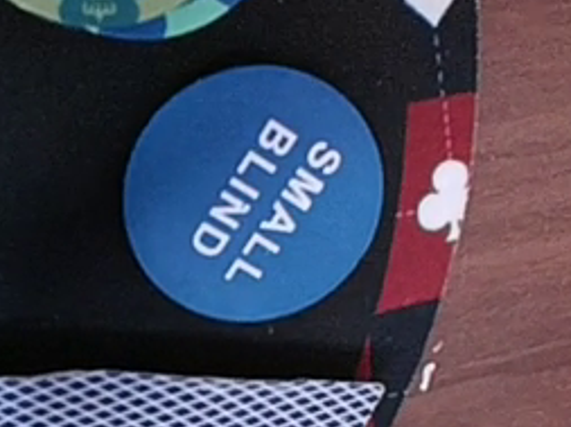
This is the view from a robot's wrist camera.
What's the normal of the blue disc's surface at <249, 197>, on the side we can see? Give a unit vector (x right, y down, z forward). x=0.29, y=0.33, z=-0.90
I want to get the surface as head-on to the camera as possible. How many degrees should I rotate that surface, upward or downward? Turn it upward by 19°
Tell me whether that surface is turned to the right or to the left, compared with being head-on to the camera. To the right
